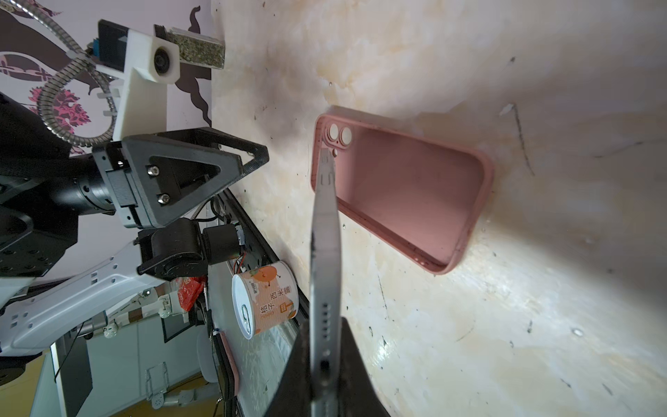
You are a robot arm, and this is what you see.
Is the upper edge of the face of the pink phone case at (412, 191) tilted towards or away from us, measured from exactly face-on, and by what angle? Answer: towards us by 6°
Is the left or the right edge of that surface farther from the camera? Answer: the left edge
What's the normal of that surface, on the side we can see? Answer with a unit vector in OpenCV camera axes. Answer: (-0.77, 0.14, -0.63)
